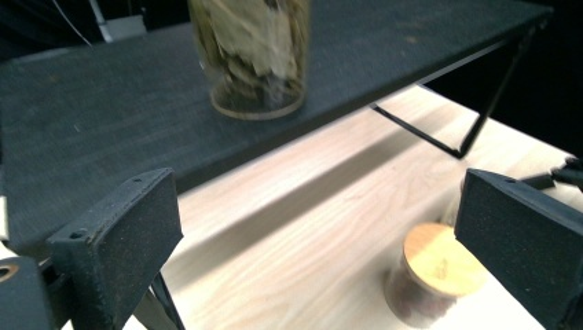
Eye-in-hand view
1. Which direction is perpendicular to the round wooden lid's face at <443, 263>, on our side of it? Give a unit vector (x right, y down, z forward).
[0.00, -0.72, -0.69]
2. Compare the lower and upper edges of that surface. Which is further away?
Upper
